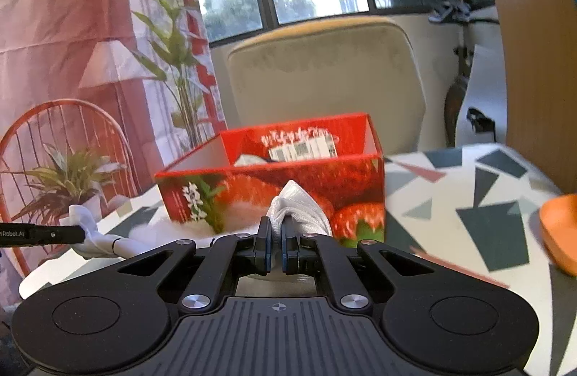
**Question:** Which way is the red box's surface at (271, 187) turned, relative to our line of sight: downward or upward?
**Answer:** Down

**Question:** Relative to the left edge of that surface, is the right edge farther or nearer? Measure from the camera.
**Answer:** Nearer

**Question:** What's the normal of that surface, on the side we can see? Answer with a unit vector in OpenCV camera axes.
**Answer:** x=-0.22, y=0.45, z=-0.87

